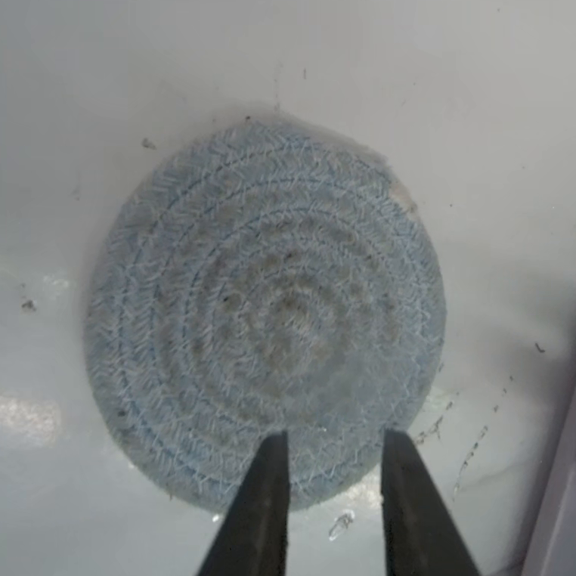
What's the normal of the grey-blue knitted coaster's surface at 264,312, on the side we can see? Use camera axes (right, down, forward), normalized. x=0.21, y=0.26, z=-0.94
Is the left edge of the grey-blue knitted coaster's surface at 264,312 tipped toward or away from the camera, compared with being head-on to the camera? toward the camera
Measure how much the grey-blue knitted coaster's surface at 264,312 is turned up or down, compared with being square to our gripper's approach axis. up by 23°
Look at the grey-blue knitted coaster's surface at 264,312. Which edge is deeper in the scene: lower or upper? the lower edge
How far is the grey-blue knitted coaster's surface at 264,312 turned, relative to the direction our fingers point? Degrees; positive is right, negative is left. 19
